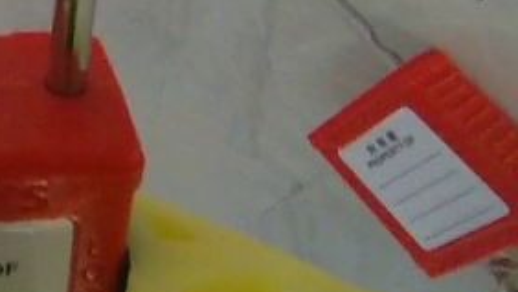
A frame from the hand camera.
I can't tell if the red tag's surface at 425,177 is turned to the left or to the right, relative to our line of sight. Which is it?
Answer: Left
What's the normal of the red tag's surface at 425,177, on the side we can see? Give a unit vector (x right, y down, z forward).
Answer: (-0.58, 0.40, -0.71)
